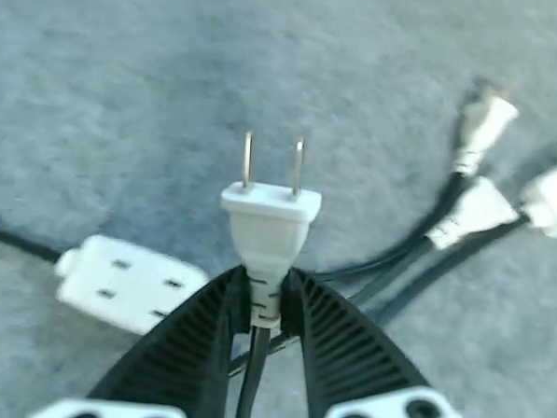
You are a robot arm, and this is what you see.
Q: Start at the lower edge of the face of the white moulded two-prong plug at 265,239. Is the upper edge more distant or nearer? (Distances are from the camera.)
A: nearer
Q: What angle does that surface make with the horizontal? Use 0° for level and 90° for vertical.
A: 51 deg
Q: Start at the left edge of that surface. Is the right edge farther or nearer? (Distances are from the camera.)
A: nearer
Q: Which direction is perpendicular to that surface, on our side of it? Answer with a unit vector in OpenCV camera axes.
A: (-0.27, 0.50, -0.82)
